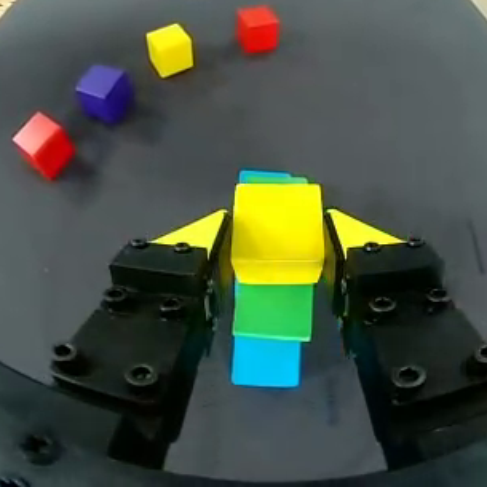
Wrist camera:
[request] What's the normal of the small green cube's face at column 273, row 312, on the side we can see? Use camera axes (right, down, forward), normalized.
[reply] x=0.01, y=-0.29, z=-0.96
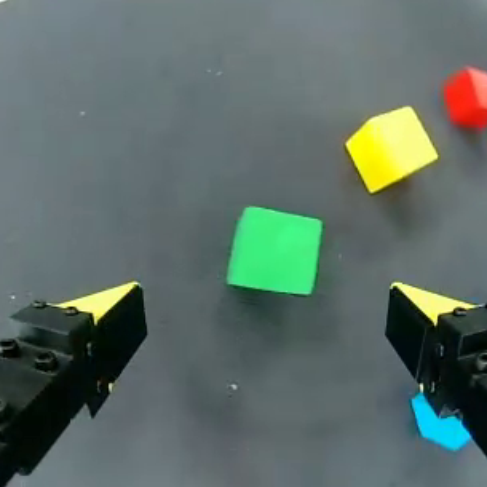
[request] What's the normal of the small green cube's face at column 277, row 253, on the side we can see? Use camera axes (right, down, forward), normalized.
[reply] x=0.12, y=-0.11, z=-0.99
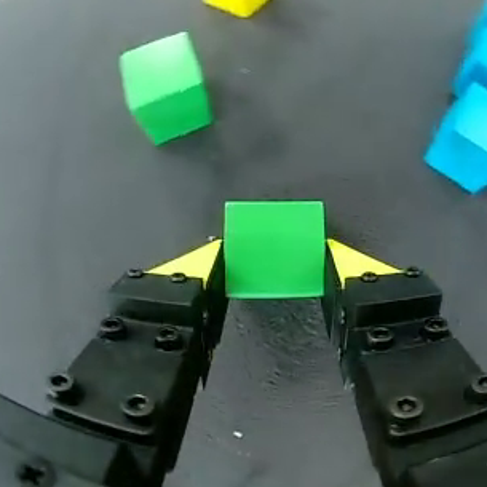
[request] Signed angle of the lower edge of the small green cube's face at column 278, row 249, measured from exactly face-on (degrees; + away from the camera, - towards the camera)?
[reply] -2
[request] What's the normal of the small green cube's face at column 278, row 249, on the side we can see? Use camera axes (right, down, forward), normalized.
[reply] x=-0.03, y=-0.05, z=-1.00
